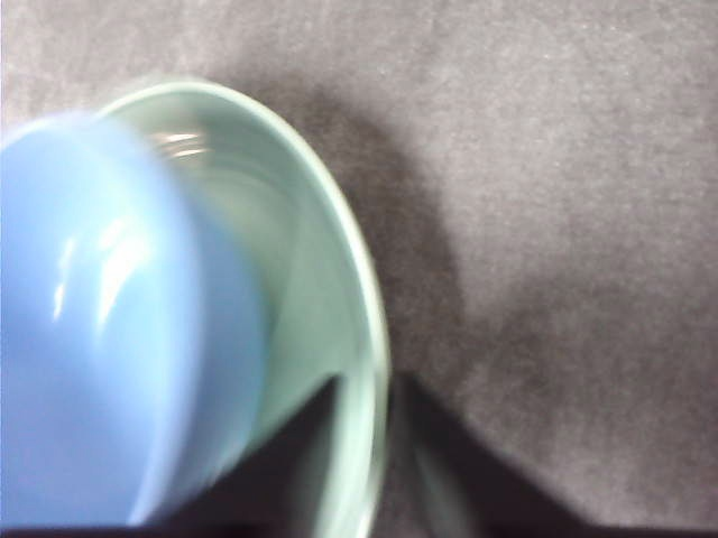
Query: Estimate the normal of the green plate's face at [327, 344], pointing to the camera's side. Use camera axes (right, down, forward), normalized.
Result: x=-0.57, y=-0.07, z=-0.82
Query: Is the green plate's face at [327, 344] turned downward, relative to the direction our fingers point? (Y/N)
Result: N
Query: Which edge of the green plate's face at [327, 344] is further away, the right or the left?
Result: left
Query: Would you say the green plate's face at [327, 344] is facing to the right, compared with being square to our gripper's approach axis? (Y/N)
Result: N
